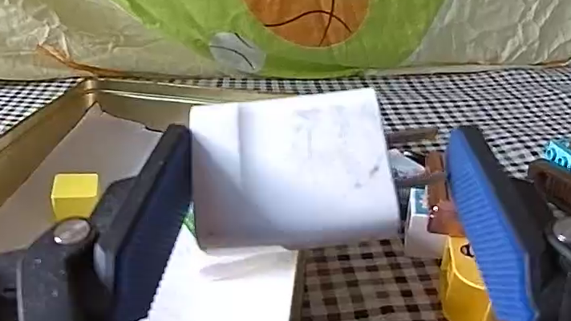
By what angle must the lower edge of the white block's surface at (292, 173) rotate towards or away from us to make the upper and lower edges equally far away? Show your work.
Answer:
Normal (right, down, forward): (-0.07, -0.23, -0.97)
Result: Turn it away from us by 12°.
